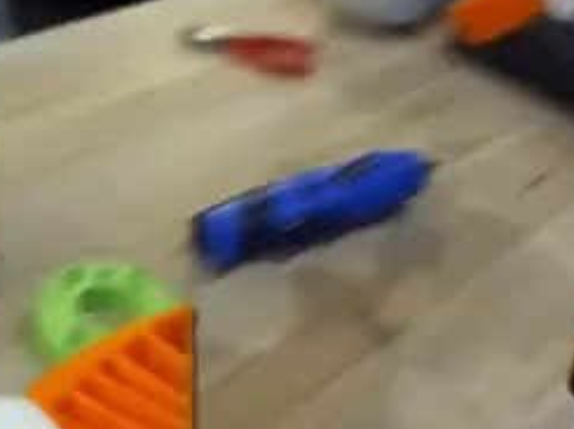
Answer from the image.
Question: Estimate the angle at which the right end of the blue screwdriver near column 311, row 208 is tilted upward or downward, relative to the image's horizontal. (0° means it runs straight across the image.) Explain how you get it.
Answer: Ends: right column 435, row 167; left column 194, row 248
Result: upward by 18°

